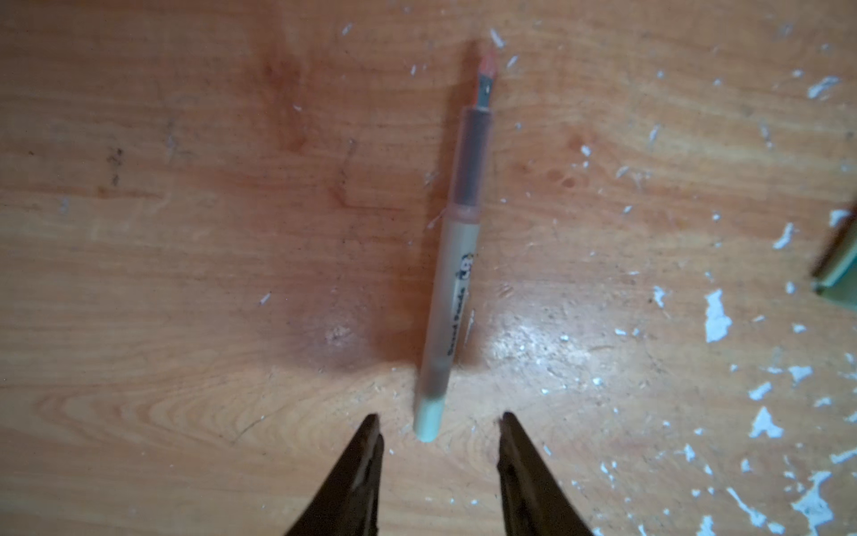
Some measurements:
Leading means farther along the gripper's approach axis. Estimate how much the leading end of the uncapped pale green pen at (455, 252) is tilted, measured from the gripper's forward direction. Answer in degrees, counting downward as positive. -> -75
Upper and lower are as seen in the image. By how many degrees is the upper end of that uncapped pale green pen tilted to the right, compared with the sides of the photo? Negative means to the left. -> 9
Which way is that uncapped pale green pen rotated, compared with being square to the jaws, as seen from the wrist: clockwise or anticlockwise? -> clockwise
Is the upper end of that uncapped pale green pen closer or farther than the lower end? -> closer
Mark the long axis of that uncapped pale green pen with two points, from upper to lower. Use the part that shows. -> (487, 54) and (425, 442)
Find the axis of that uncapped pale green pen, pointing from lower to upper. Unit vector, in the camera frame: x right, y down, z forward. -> [0.15, -0.96, -0.22]
